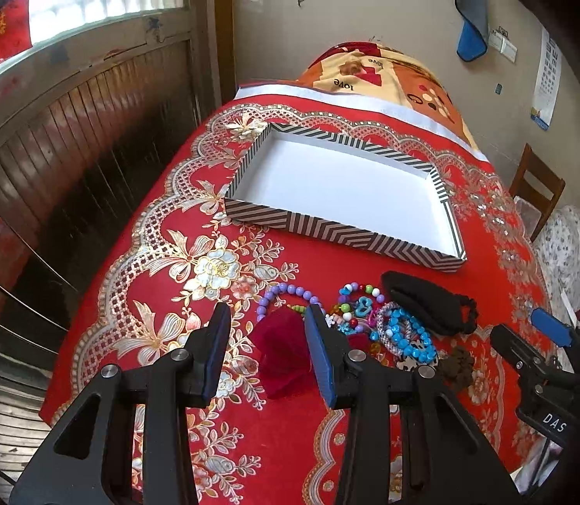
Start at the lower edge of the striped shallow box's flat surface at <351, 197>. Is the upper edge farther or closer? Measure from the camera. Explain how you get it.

Normal (right, down, forward): [0.11, -0.56, -0.82]
Result: farther

